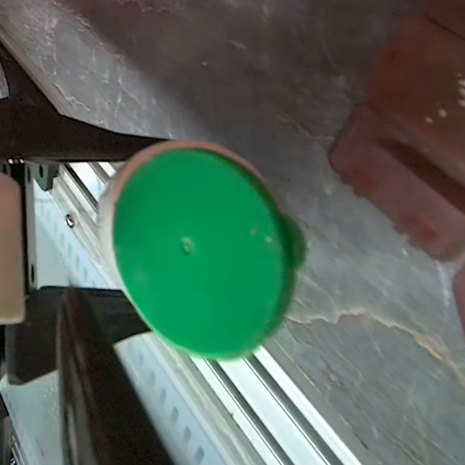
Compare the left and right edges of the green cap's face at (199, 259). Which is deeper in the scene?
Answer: left
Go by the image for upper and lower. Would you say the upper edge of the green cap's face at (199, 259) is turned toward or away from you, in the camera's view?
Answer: toward
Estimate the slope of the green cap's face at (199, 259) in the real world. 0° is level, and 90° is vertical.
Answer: 35 deg
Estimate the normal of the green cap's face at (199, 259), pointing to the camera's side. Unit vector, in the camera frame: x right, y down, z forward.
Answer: (-0.29, 0.12, -0.95)
